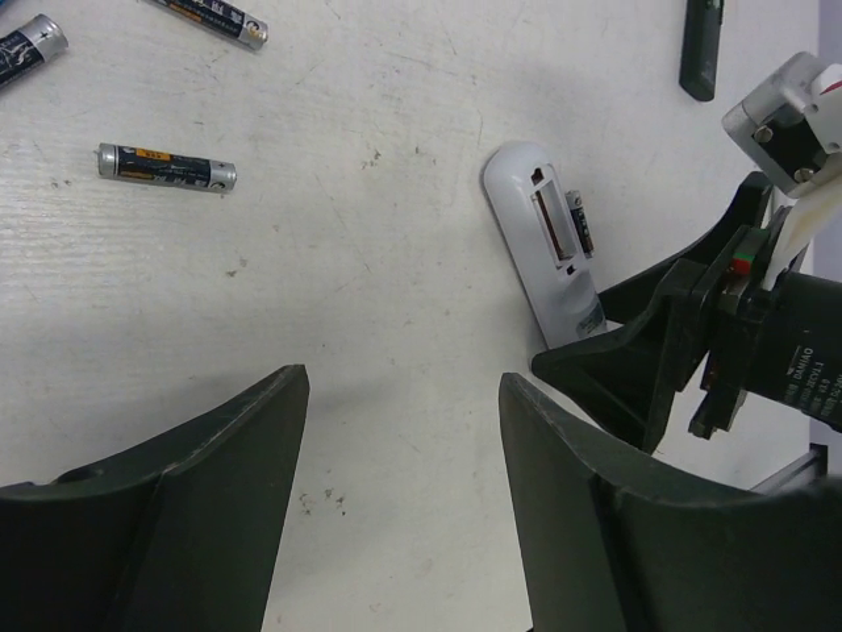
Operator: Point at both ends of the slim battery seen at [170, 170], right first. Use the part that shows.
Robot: [236, 180] and [97, 158]
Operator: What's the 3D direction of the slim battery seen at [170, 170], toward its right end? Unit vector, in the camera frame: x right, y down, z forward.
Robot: [0.78, 0.00, 0.62]
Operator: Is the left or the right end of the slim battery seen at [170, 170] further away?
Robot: The right end.
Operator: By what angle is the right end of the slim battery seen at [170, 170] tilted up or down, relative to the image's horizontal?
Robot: 9 deg down.
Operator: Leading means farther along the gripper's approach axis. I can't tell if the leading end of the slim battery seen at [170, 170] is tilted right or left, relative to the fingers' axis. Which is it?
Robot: Right.
